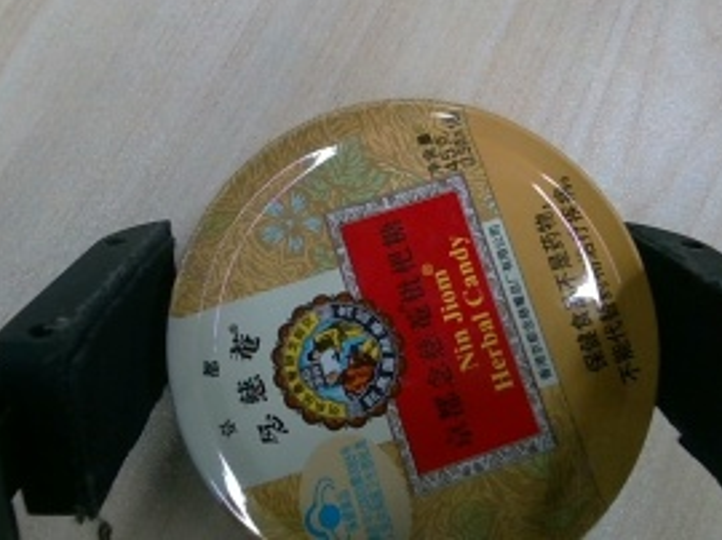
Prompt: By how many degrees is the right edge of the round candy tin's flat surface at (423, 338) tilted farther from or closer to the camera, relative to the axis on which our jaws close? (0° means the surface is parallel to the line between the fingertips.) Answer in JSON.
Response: {"direction": "farther", "degrees": 2}

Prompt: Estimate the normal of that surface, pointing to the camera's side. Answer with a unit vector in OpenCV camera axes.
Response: x=0.07, y=-0.07, z=-1.00

